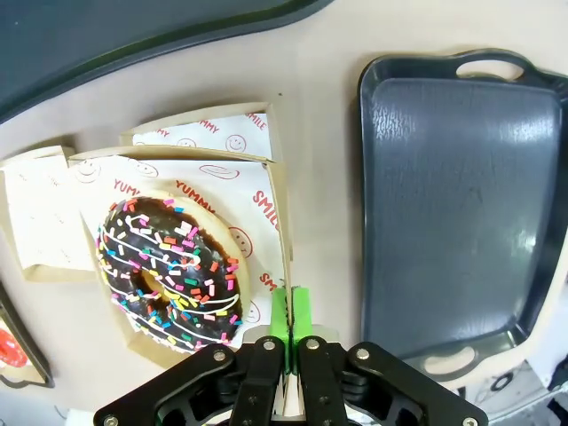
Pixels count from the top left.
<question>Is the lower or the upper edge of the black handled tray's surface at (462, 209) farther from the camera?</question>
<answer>The lower edge.</answer>
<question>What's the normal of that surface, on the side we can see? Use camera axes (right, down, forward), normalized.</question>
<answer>[0.05, 0.38, -0.92]</answer>
